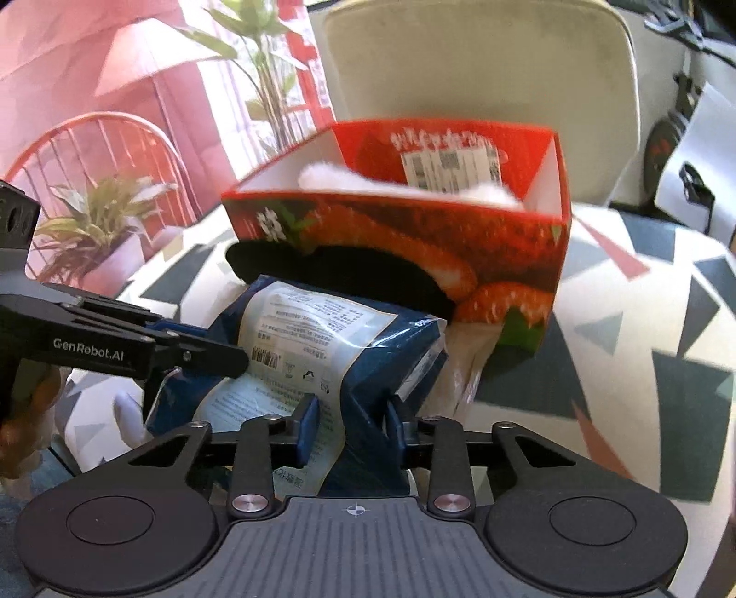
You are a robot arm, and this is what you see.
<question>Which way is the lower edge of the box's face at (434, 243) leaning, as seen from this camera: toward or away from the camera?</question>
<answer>away</answer>
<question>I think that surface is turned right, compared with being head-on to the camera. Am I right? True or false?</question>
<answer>false</answer>
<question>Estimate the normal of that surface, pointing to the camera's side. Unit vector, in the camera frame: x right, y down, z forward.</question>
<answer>x=-0.44, y=0.64, z=-0.63</answer>
